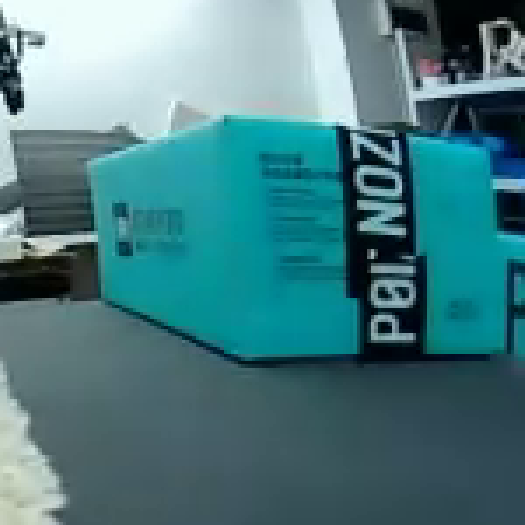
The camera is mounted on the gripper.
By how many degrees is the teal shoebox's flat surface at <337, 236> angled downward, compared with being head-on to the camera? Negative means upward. 2
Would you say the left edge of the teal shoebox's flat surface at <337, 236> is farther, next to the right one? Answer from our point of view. No.
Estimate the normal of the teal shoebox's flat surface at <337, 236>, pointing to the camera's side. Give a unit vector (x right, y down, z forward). [0.45, 0.07, -0.89]
